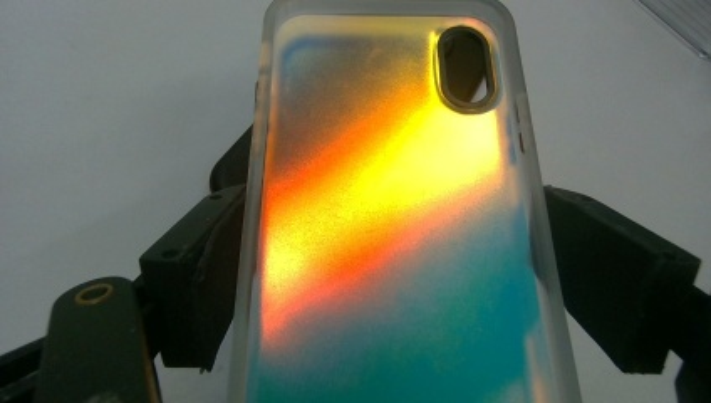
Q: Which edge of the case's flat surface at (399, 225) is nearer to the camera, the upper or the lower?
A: lower
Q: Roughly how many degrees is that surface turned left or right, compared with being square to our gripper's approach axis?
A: 3 degrees right
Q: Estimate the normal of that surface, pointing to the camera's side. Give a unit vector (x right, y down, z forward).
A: (0.05, -0.23, -0.97)
